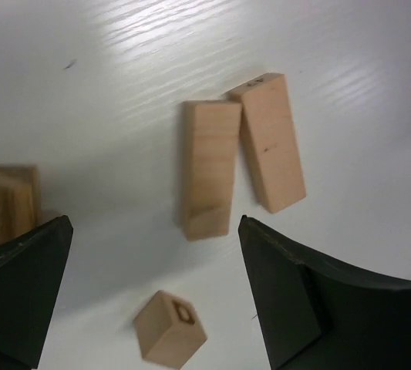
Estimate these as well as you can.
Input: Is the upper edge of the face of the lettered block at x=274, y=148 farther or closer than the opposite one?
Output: Closer.
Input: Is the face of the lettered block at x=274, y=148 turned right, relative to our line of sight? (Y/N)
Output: Y
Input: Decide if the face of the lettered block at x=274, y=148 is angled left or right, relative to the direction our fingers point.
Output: Right.
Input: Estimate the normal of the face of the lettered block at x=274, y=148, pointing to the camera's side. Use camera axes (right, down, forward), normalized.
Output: (0.38, 0.37, -0.85)
